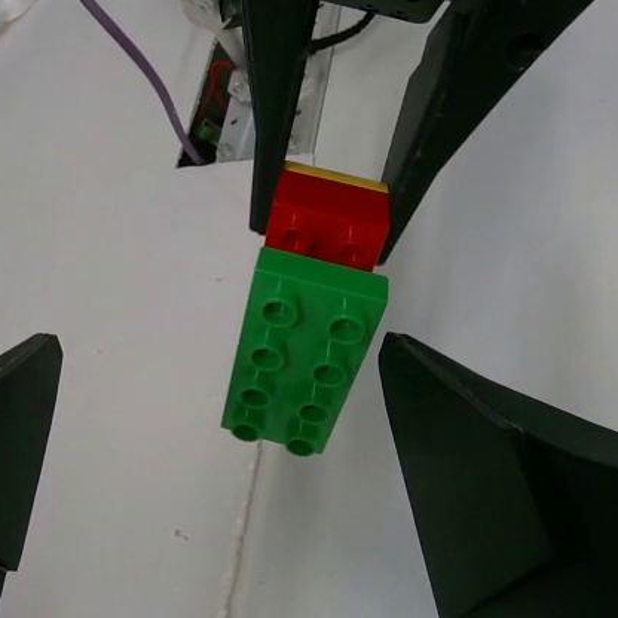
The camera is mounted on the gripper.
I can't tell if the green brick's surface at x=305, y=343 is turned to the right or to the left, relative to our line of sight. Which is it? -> To the left.
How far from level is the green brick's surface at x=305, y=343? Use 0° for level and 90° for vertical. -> 56°.
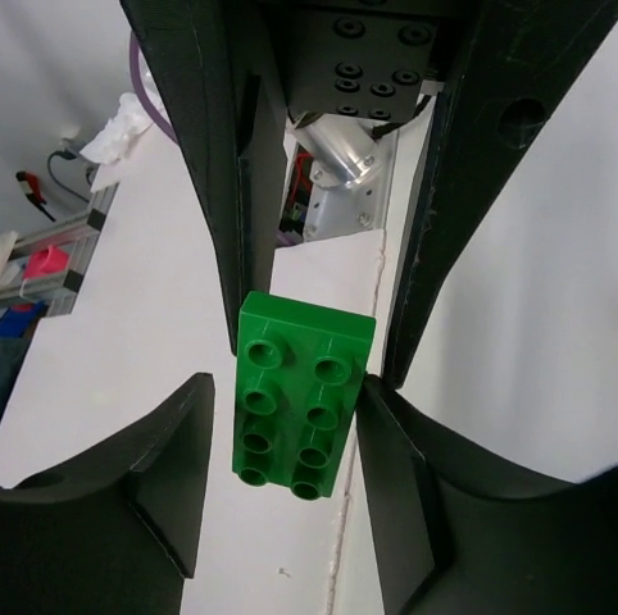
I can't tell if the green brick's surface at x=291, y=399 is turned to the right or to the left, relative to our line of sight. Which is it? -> To the left.
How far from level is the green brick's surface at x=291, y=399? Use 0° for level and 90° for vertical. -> 62°.
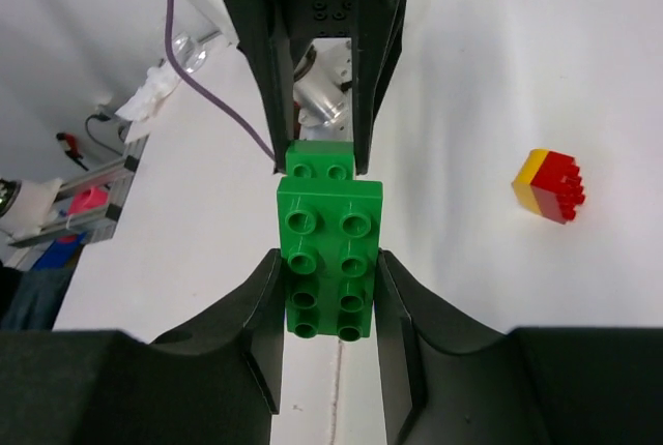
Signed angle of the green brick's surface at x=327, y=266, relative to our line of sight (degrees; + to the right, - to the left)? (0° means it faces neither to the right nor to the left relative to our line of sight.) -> -7
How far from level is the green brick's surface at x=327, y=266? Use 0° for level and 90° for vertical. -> 63°.
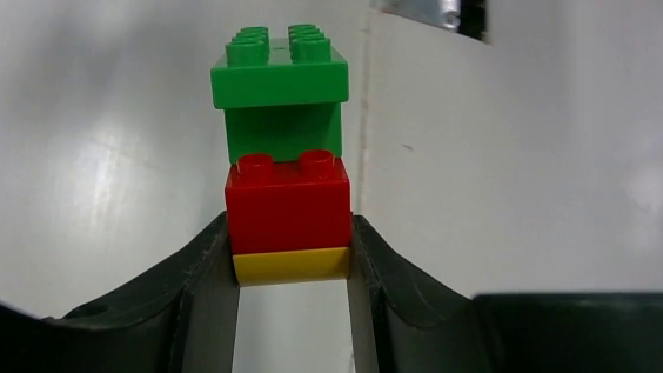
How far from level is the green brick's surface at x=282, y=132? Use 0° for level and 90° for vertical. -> 43°.
